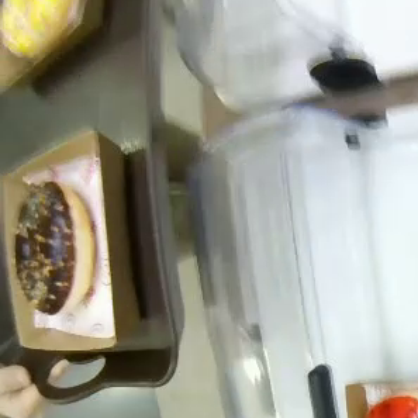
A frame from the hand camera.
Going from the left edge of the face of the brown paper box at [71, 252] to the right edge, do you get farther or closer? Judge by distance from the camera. closer
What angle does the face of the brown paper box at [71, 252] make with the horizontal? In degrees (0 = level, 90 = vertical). 1 deg
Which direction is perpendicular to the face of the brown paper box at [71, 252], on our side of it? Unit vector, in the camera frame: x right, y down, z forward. (-0.60, 0.00, -0.80)
